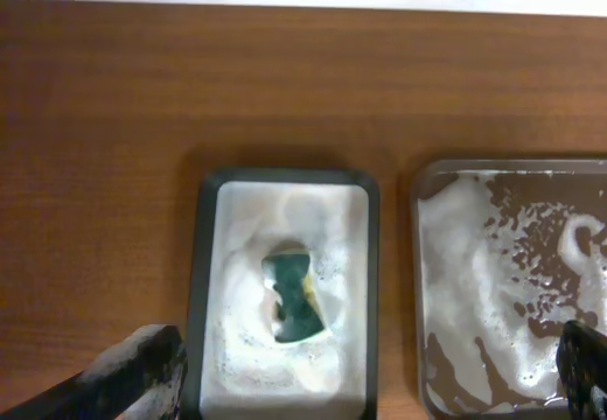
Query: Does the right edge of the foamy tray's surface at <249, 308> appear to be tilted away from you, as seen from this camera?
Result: no
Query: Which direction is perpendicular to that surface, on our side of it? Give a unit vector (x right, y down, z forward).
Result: [-0.09, -0.18, -0.98]
